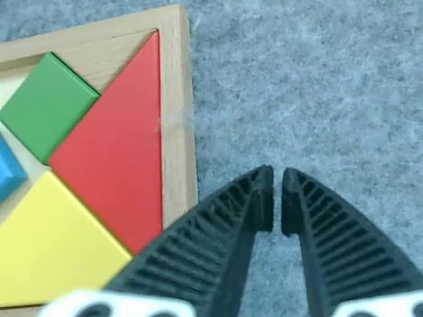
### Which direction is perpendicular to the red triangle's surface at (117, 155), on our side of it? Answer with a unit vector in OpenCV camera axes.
x=-0.40, y=-0.13, z=-0.91

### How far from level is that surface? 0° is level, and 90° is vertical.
0 degrees.

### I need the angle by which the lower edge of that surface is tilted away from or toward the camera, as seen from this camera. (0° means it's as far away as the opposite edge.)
Toward by 10 degrees.

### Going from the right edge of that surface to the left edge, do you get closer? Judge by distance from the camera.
Nope.

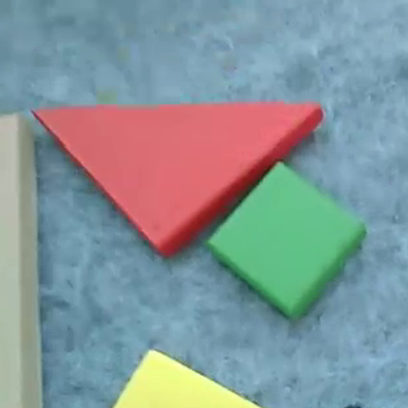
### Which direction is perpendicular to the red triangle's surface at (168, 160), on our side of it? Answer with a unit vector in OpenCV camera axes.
x=-0.36, y=-0.40, z=-0.84

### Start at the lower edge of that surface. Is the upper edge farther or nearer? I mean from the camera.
Farther.

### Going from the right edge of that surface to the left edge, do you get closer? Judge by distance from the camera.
Nope.

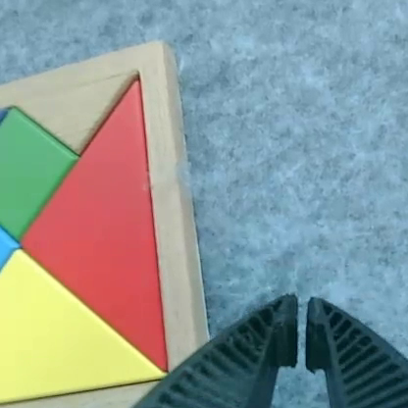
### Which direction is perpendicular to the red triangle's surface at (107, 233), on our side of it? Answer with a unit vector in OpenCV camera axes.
x=-0.41, y=-0.18, z=-0.90

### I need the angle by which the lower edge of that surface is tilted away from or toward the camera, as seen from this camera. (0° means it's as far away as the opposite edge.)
Toward by 8 degrees.

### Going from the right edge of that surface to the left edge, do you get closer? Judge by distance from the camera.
Nope.

